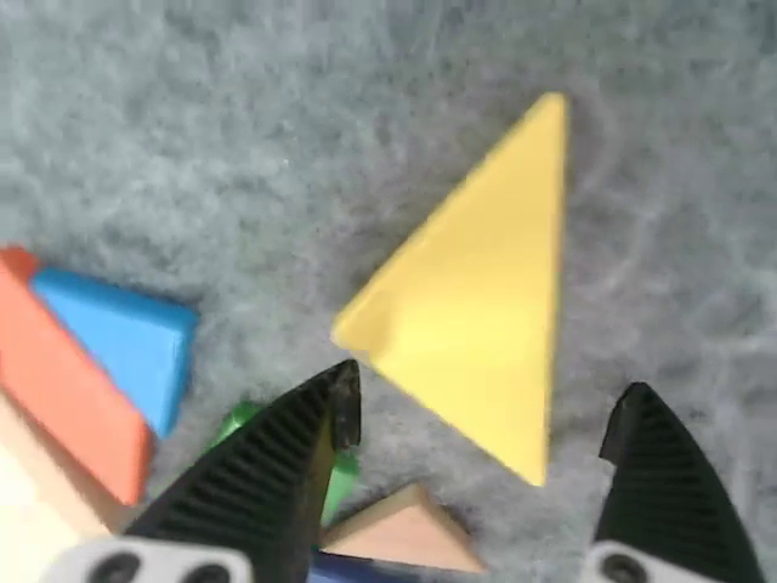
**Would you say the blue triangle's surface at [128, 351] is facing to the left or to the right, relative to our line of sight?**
Left.

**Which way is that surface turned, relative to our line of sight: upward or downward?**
Down.

